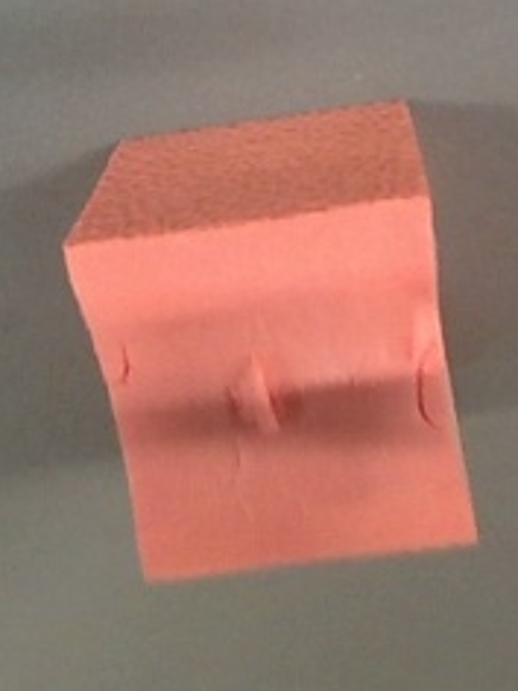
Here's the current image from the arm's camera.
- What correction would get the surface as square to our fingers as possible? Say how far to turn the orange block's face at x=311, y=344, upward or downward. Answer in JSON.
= {"turn": "up", "degrees": 7}
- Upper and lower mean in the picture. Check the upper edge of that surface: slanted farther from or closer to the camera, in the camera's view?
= Closer.
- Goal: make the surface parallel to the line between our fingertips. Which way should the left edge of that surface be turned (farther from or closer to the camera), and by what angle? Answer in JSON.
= {"turn": "closer", "degrees": 1}
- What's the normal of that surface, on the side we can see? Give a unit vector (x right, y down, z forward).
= x=-0.06, y=0.41, z=-0.91
